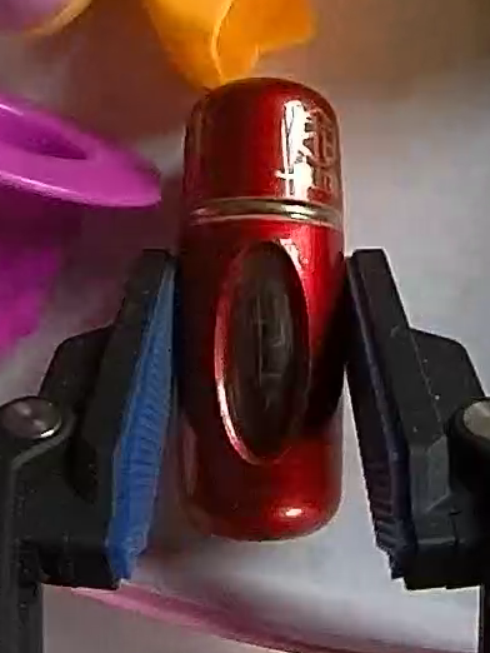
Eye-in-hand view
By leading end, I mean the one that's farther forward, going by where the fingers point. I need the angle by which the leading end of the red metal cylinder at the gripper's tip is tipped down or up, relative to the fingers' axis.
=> 53° up
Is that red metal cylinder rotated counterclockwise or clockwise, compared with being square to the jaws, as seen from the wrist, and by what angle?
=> 1° clockwise
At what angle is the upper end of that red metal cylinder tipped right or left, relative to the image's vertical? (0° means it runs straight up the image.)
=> 0°
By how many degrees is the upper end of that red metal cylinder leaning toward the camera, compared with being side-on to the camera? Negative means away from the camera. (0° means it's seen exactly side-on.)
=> -5
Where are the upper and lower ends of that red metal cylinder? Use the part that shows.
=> x=262, y=78 and x=258, y=538
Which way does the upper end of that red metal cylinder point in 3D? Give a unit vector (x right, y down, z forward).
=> [0.01, -1.00, 0.06]
